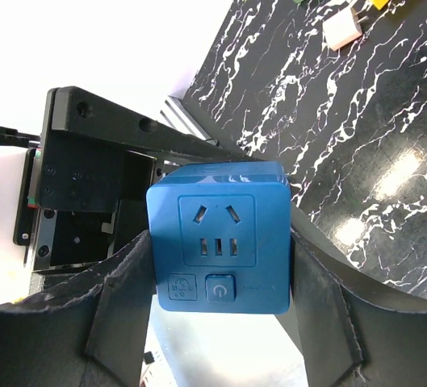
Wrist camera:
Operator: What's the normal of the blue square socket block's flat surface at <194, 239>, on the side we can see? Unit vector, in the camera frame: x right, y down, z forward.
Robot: (-0.17, 0.21, -0.96)
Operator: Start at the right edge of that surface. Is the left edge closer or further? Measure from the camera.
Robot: Further.
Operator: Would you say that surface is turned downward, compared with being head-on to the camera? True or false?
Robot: True.
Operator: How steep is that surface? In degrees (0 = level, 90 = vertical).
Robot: 40°.
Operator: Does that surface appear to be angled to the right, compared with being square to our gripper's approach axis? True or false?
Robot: False.
